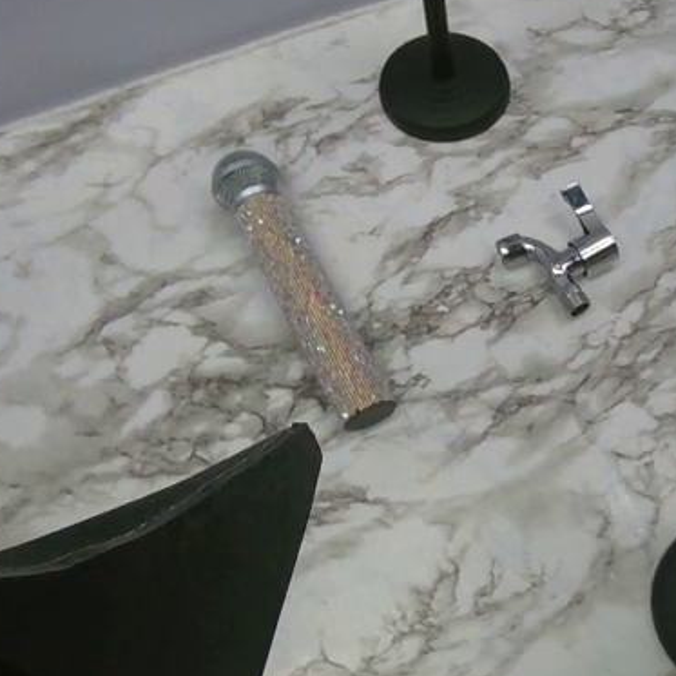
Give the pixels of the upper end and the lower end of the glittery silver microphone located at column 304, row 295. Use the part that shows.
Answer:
column 232, row 153 and column 371, row 424
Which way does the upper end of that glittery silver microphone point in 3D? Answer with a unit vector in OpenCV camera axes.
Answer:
x=-0.40, y=-0.81, z=0.44
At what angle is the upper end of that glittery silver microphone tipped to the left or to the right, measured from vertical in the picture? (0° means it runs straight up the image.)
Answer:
27 degrees left
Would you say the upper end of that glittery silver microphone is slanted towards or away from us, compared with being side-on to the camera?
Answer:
away
